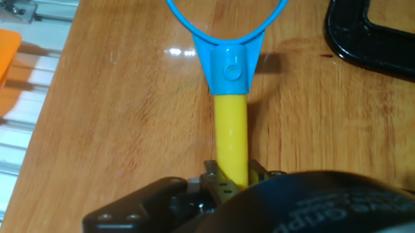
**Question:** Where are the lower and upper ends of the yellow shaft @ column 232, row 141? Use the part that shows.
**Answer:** column 235, row 189 and column 229, row 94

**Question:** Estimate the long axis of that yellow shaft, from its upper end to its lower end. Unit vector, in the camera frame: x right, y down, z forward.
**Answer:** x=0.06, y=0.99, z=0.12

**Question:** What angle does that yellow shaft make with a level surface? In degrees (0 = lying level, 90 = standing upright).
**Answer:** 26 degrees.

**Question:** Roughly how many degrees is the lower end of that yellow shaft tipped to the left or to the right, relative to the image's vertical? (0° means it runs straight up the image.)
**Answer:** 4 degrees right.

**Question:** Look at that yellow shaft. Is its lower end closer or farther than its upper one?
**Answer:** Farther.

